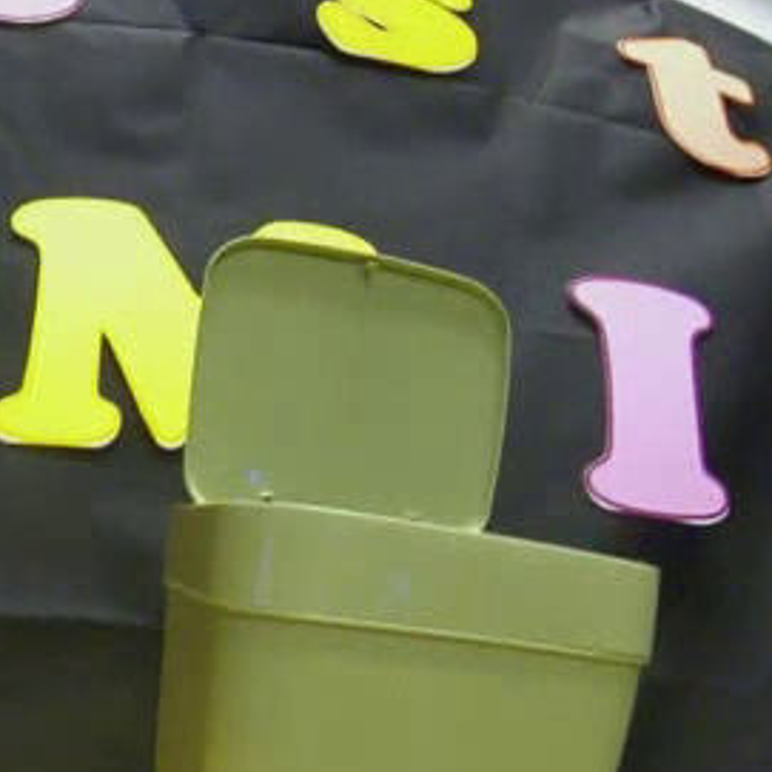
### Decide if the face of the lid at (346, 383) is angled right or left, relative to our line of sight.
Right.

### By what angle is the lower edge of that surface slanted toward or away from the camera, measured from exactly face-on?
Toward the camera by 8°.

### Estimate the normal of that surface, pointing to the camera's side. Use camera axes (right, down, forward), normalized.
(0.35, -0.13, -0.93)

